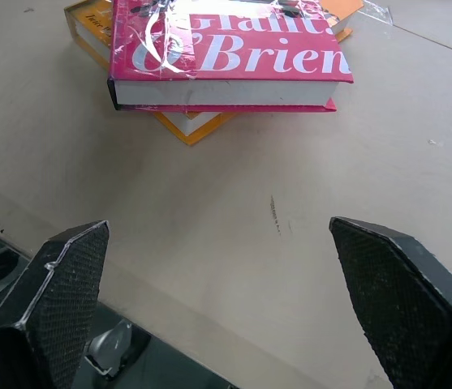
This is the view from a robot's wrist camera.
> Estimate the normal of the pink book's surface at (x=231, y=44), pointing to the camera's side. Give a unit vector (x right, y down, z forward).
(0.18, -0.47, -0.86)
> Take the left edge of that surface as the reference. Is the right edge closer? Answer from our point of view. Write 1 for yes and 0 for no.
0
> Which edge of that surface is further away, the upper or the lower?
the upper edge
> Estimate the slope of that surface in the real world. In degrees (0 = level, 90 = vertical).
2°
